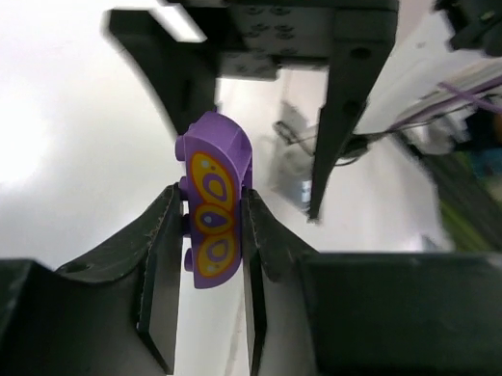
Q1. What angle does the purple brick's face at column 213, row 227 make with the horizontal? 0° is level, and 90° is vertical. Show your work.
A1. Normal (right, down, forward): [-0.06, 0.32, -0.94]
Up: [0.69, -0.32, -0.65]
Result: 62 degrees

